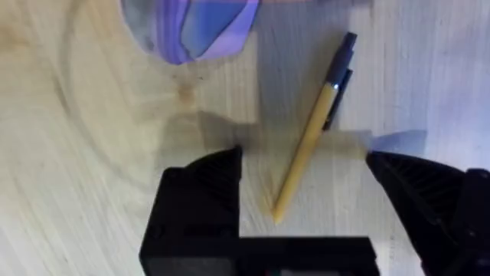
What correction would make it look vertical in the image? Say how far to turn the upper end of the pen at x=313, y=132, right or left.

Turn it left by 25°

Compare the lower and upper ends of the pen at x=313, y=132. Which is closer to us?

The upper end

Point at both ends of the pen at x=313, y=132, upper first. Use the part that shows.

x=357, y=35 and x=272, y=221

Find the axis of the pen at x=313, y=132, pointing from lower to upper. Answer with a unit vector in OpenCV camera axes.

[0.33, -0.89, -0.33]

